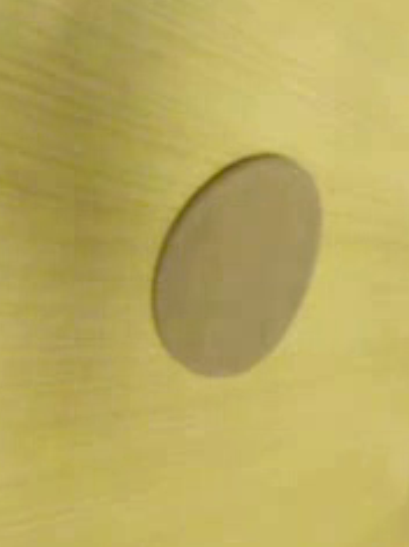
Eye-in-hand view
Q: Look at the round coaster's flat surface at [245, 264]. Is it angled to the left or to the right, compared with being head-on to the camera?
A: To the right
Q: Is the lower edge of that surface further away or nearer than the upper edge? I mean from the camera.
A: Further away
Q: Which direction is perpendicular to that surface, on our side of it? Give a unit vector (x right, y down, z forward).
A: [0.66, 0.34, -0.66]
